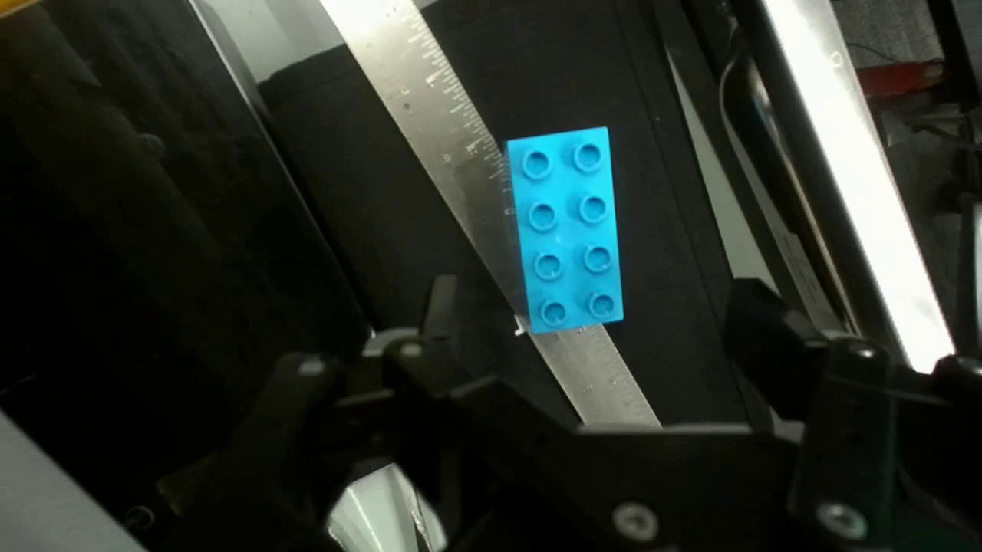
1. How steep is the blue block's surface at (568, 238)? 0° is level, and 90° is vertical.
3°
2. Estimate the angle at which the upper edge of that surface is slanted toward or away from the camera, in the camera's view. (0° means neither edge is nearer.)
9° toward
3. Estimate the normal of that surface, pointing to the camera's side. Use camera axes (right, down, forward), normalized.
(0.04, 0.22, -0.97)
